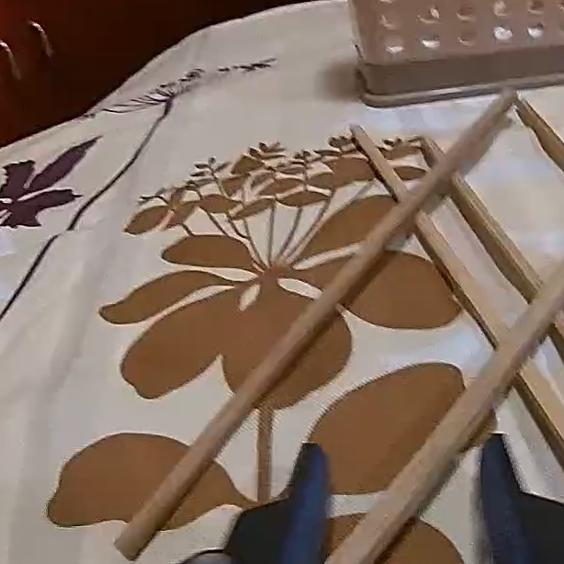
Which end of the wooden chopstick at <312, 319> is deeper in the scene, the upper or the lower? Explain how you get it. Ends: upper <515, 92>; lower <122, 553>
Axis, lower to upper (right, down, forward): (0.60, -0.63, 0.48)
Result: Upper
